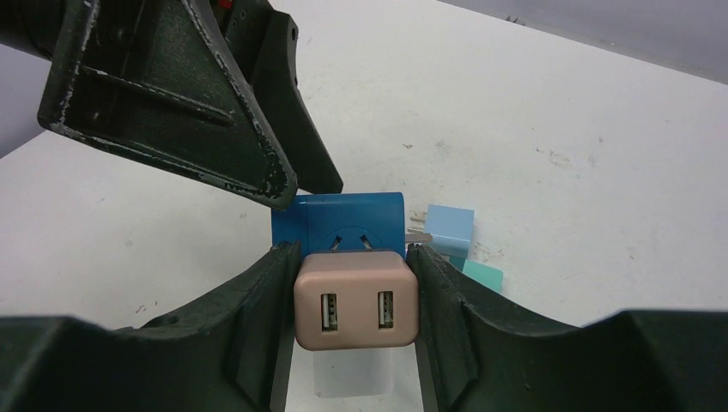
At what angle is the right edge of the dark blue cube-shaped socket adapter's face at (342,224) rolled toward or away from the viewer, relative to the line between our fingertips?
away from the viewer by 4°
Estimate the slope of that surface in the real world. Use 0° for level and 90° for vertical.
33°
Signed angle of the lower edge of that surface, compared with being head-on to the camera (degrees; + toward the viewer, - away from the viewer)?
1
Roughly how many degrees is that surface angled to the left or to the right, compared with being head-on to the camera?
to the right by 1°
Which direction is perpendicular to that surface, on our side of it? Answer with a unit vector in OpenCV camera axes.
(0.08, -0.06, -1.00)
